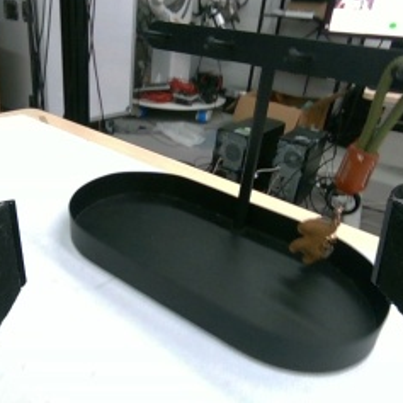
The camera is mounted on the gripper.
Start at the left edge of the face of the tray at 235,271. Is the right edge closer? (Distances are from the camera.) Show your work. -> Normal (right, down, forward): (0.12, -0.87, -0.48)
Result: no
